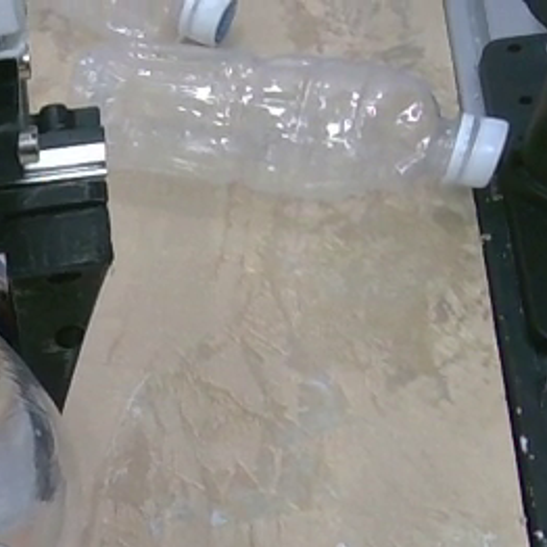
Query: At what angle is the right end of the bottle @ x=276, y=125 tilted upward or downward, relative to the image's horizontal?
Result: 8 degrees down.
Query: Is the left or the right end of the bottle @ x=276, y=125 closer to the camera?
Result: Right.
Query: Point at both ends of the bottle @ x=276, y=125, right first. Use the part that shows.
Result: x=499, y=156 and x=71, y=97
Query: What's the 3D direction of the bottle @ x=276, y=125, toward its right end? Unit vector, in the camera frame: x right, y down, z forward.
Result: x=0.95, y=0.23, z=-0.20
